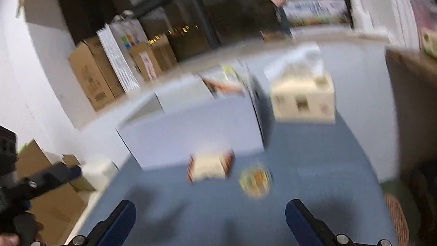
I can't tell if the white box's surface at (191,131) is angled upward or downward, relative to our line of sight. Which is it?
Down.
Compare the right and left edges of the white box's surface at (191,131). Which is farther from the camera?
Left.
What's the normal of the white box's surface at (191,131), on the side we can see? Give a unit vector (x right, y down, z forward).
(-0.14, 0.51, -0.85)
